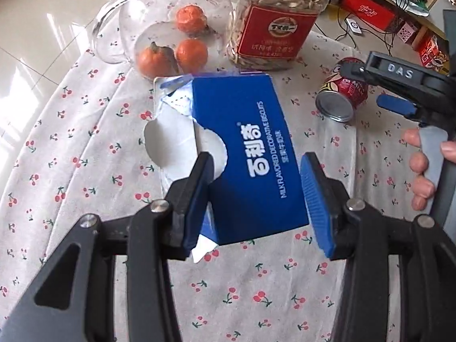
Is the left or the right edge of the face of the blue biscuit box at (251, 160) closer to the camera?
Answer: left
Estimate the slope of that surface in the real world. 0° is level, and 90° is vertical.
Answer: 6 degrees
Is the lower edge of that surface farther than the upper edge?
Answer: no
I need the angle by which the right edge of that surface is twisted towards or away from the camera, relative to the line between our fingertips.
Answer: away by 11 degrees
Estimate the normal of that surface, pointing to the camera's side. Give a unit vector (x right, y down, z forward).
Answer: (0.10, -0.20, -0.98)
